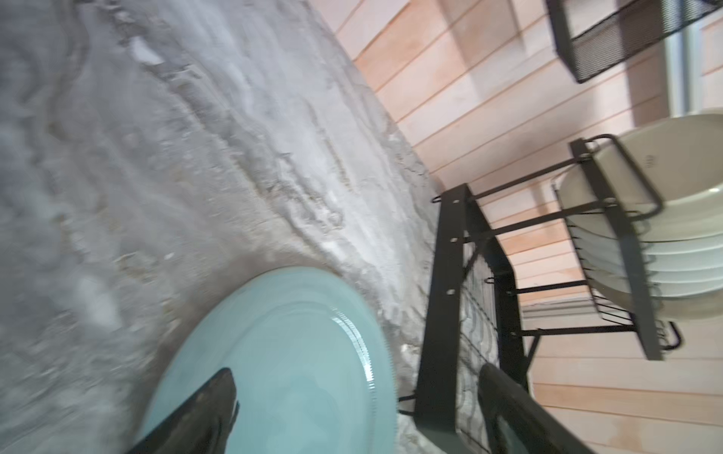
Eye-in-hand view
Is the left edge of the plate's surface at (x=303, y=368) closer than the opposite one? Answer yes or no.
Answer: yes
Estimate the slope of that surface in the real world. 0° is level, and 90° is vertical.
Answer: 3°
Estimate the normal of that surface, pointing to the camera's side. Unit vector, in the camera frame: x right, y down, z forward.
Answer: (0.74, -0.25, -0.63)
